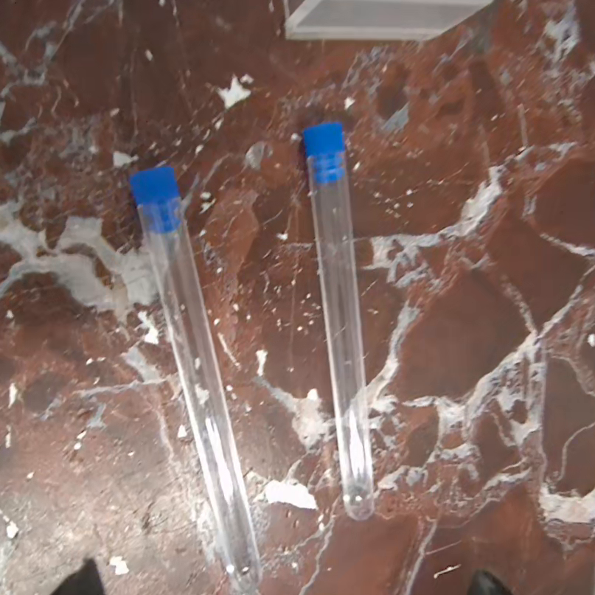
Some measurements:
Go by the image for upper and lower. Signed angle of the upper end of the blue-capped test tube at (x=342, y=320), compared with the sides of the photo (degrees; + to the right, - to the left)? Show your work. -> Ends: upper (x=323, y=123); lower (x=361, y=519)
Result: -5
